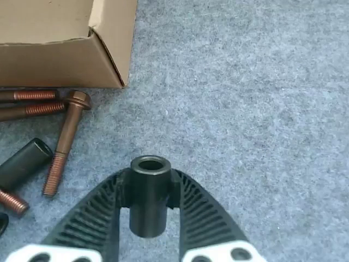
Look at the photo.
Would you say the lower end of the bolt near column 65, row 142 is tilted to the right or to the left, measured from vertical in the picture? left
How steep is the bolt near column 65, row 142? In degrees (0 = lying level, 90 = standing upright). 4°
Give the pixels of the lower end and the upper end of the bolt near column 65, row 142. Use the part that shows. column 48, row 196 and column 81, row 91
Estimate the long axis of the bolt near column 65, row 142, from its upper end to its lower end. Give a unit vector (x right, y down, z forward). (-0.21, 0.96, -0.20)
